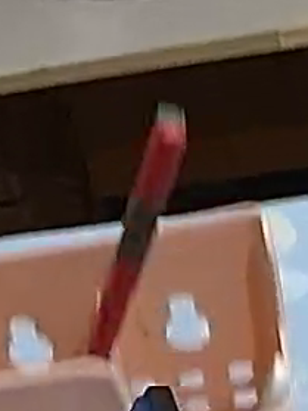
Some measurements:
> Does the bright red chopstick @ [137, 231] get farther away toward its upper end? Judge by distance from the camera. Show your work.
Ends: upper [176, 105]; lower [96, 357]
Axis, lower to upper (right, down, forward): x=0.26, y=-0.81, z=-0.52
Result: No
